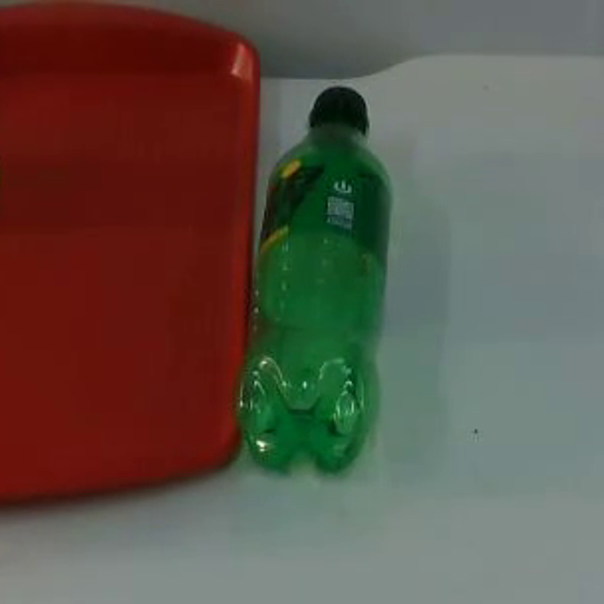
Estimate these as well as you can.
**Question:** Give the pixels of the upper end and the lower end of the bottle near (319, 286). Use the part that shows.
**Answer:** (340, 87) and (299, 470)

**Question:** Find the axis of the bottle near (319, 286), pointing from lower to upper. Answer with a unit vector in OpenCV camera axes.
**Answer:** [0.08, -0.72, 0.68]

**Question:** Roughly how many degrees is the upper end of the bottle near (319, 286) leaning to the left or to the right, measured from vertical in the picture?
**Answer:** 6 degrees right

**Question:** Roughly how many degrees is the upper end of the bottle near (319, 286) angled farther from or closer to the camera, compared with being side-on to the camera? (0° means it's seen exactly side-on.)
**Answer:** 45 degrees farther

